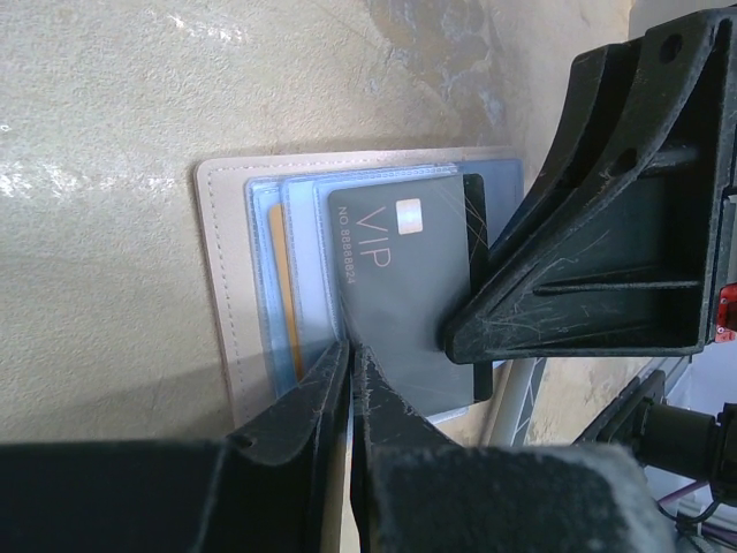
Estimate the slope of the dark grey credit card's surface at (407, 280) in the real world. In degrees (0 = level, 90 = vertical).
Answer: 28 degrees.
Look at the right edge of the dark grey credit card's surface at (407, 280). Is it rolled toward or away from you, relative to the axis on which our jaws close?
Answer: Away.
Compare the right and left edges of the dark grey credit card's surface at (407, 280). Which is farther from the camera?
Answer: Right.
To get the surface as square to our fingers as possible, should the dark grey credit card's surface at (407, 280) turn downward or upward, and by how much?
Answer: Turn it down by 38 degrees.
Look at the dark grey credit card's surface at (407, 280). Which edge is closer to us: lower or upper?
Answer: Upper.
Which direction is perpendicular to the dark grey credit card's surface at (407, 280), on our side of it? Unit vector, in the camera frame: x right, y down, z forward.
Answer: x=0.29, y=0.16, z=-0.94
